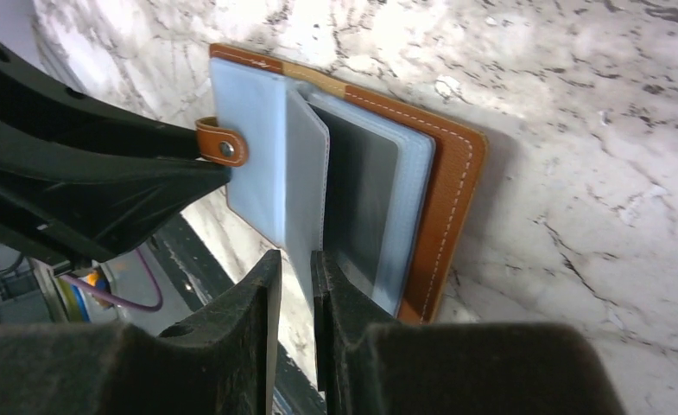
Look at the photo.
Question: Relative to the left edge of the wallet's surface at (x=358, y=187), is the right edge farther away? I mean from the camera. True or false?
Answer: False.

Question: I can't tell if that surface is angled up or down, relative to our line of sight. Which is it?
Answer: Down.

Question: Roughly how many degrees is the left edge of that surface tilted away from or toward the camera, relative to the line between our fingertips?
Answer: Away by 51 degrees.

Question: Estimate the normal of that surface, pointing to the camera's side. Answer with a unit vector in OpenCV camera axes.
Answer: x=-0.73, y=0.28, z=-0.63

